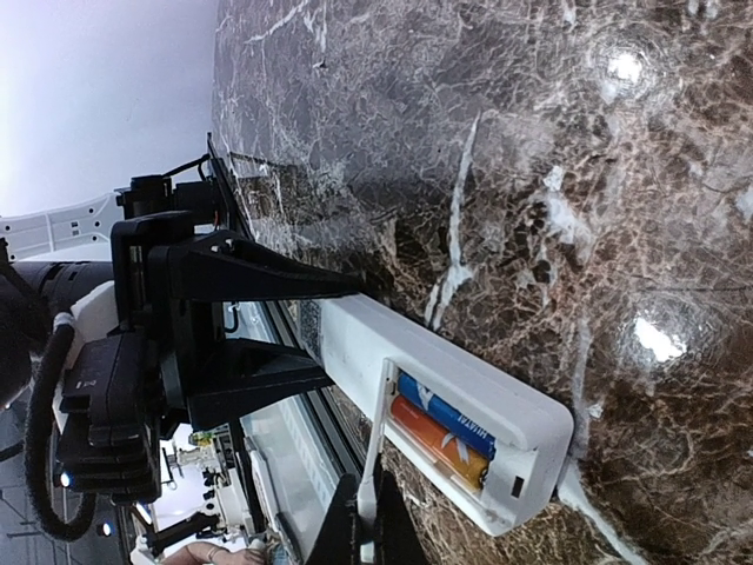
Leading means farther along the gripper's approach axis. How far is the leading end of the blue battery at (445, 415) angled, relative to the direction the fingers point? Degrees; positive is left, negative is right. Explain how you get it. Ends: left (395, 377); right (496, 452)
Axis, right to left (right, down, forward): (-0.53, -0.25, 0.81)
Fingers: (-0.02, -0.43, 0.90)
Result: 31
